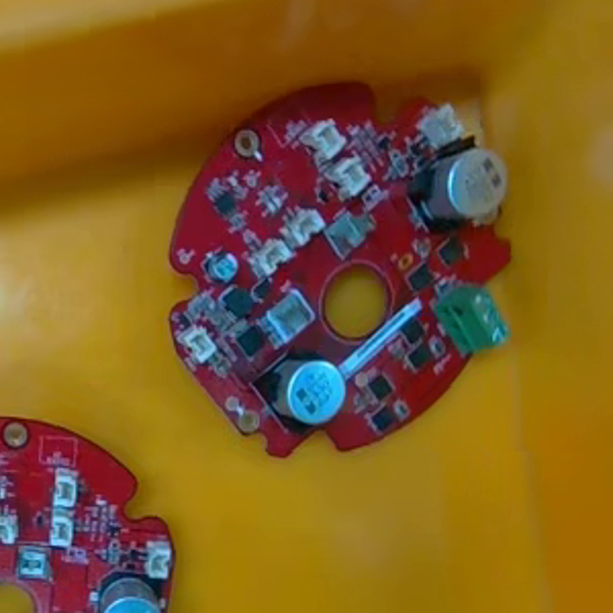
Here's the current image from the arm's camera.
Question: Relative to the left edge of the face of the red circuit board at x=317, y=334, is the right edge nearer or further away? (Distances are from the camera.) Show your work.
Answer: Normal (right, down, forward): (0.38, 0.00, -0.93)
Result: Further away.

